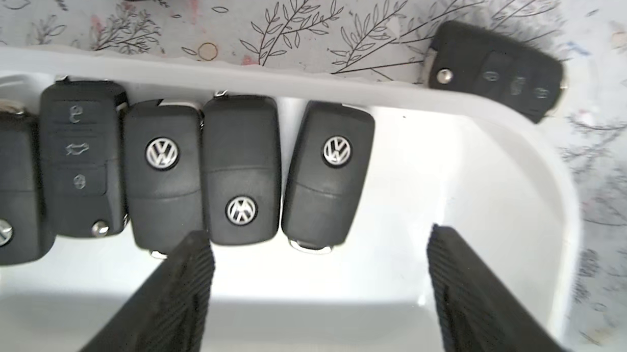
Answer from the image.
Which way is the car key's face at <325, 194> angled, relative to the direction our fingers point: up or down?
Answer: up
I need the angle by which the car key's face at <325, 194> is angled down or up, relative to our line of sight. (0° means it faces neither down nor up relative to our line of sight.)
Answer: 31 deg down
